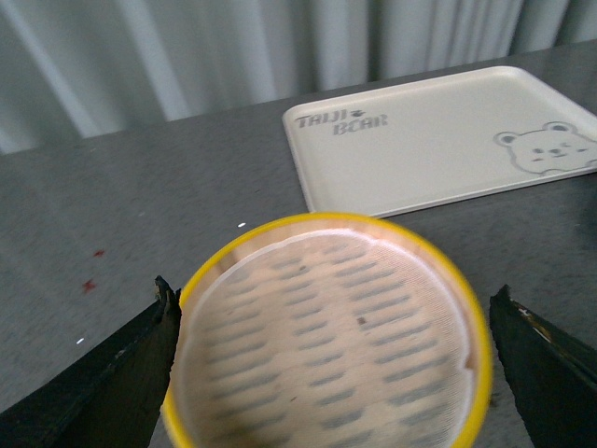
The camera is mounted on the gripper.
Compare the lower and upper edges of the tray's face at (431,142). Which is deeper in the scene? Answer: The upper edge.
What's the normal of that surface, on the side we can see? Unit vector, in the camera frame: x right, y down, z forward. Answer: x=-0.11, y=-0.73, z=-0.68
